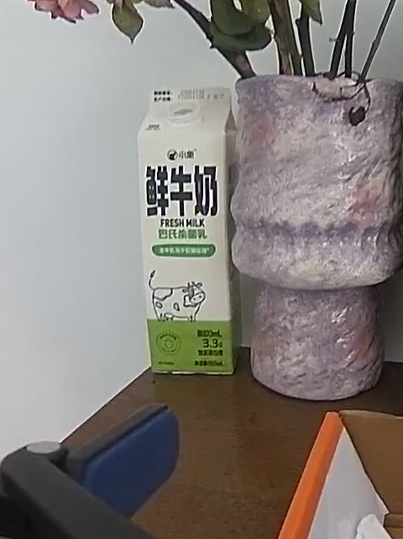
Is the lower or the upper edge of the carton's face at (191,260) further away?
Lower
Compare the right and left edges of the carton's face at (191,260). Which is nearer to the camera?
Right
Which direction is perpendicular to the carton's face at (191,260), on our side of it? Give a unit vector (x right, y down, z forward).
x=-0.19, y=0.25, z=-0.95
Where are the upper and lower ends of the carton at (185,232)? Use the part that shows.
(182,87) and (195,376)
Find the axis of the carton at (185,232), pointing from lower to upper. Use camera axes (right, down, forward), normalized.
x=-0.05, y=-0.97, z=-0.24
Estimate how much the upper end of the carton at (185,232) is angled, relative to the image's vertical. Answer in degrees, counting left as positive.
3
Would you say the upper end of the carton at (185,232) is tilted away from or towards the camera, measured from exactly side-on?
Towards
